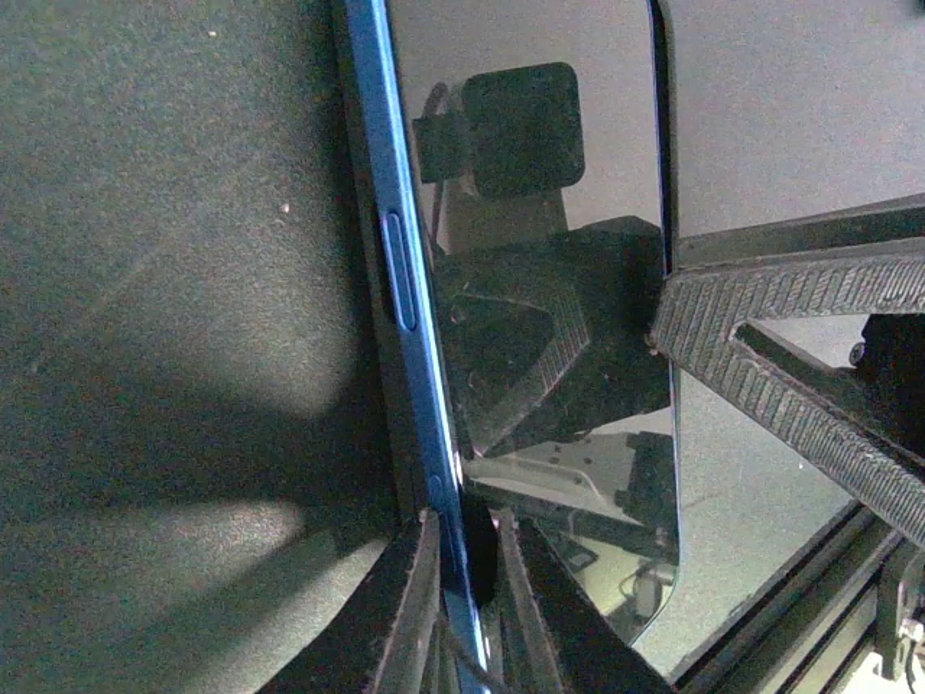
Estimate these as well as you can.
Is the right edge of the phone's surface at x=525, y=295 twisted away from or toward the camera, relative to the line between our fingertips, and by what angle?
Away by 37 deg.

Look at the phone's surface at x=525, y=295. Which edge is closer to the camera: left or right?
Left.

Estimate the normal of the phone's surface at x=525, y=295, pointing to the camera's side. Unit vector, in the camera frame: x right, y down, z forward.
(0.59, 0.04, -0.81)

